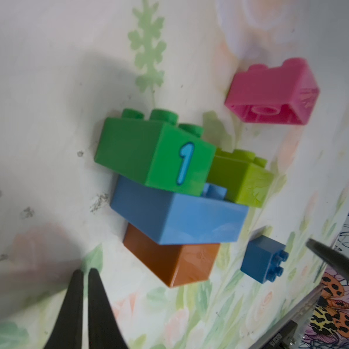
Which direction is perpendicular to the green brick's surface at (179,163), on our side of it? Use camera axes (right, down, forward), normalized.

[0.73, 0.26, -0.63]

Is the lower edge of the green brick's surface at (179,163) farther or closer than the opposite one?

farther

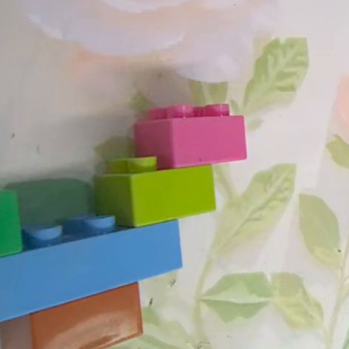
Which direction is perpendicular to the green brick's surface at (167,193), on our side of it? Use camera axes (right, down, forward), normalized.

[0.46, 0.01, -0.89]

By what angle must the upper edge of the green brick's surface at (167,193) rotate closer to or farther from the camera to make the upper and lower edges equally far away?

turn it farther from the camera by 2 degrees

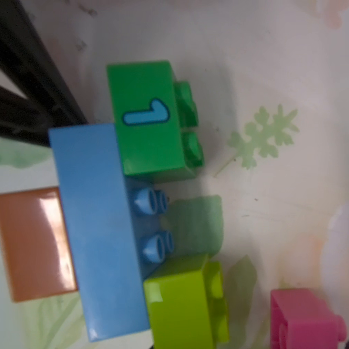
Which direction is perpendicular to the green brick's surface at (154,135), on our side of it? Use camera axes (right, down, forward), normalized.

[-0.16, -0.08, -0.98]

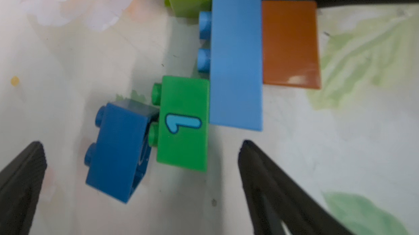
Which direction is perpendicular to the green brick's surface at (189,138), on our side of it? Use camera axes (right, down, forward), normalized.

[-0.03, 0.16, -0.99]

